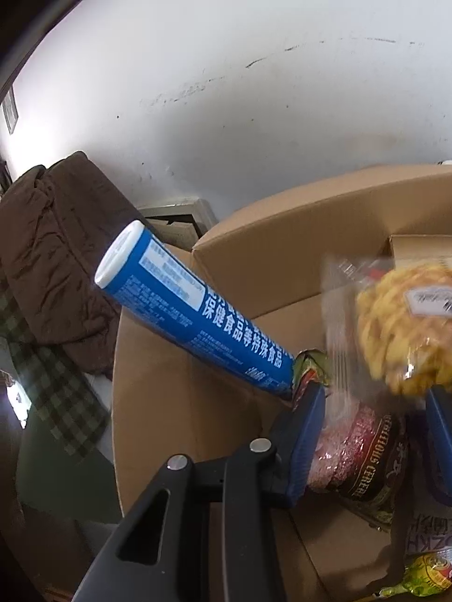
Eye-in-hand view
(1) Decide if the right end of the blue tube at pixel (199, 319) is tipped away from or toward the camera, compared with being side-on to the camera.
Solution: Away.
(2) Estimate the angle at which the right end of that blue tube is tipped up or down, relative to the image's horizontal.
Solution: Down by 38°.
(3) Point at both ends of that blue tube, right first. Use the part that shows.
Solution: (295, 386) and (112, 243)
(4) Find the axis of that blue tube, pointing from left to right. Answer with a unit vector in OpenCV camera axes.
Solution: (0.61, 0.53, 0.59)
